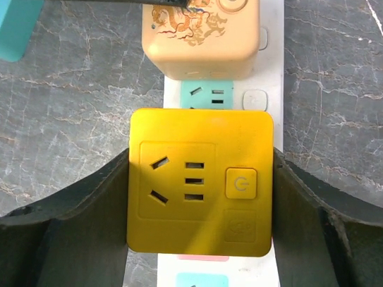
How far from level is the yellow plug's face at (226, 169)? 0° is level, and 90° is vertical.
3 degrees
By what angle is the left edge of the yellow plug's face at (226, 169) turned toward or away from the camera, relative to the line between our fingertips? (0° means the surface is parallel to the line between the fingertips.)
2 degrees away
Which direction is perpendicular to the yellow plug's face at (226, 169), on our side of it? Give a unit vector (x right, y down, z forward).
[-0.07, 0.03, -1.00]
